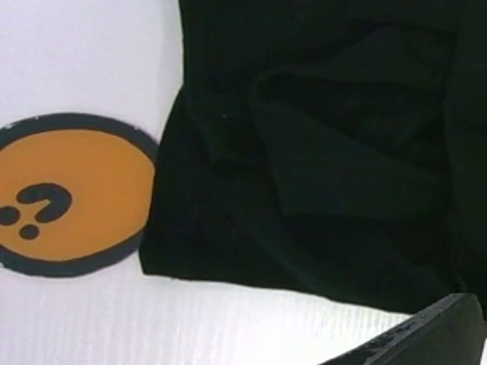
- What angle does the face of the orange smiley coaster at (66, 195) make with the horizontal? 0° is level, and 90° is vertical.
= 1 deg
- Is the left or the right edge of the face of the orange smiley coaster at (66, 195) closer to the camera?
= right
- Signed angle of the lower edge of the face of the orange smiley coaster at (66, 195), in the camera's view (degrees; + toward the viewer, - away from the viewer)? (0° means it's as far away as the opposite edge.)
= 12
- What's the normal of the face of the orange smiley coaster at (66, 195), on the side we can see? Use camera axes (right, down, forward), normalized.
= x=-0.32, y=-0.20, z=-0.92
